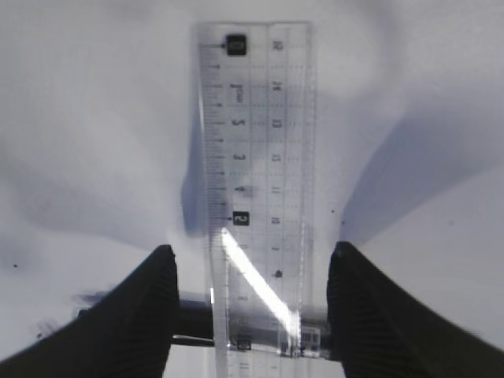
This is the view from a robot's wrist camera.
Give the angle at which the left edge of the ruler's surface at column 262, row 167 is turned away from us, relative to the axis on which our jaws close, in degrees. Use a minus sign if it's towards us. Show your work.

Normal (right, down, forward): [-0.09, 0.52, -0.85]
Line between the fingertips: [1.00, -0.01, 0.03]
Result: 6

